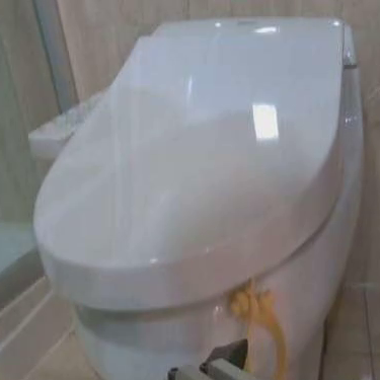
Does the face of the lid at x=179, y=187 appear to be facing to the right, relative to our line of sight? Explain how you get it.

Normal (right, down, forward): x=-0.25, y=-0.85, z=-0.47
Result: No

